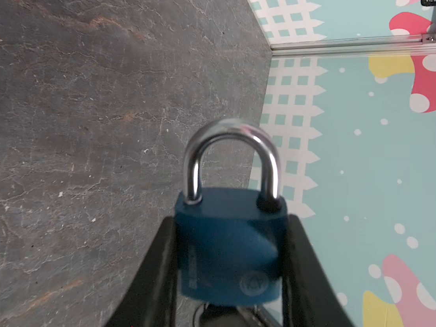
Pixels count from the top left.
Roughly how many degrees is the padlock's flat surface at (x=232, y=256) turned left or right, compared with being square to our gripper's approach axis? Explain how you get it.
Normal (right, down, forward): x=-0.09, y=0.46, z=-0.88
Fingers: x=0.01, y=-0.68, z=0.74
Result: 5 degrees left
